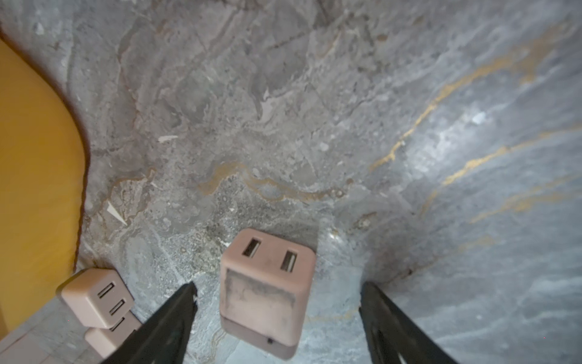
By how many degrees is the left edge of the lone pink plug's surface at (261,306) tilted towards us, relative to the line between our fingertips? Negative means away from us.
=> -18
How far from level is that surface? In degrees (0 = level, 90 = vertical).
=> 8 deg
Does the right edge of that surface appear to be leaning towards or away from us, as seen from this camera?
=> Towards
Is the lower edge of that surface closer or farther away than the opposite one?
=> Farther away
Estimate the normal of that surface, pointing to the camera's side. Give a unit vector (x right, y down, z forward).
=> x=-0.27, y=0.25, z=-0.93
